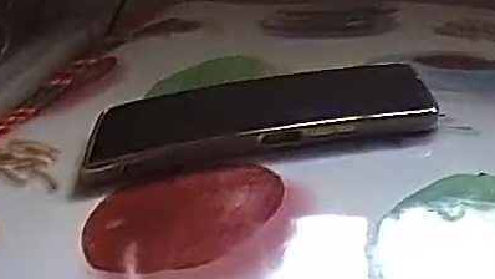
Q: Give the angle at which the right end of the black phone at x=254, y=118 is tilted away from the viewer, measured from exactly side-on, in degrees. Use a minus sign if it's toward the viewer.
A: 2
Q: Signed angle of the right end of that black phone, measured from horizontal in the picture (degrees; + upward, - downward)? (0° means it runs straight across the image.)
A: 10
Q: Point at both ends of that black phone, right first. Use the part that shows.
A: x=438, y=95 and x=75, y=159
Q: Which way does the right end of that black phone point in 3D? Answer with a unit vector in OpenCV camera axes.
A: [0.99, -0.13, 0.03]
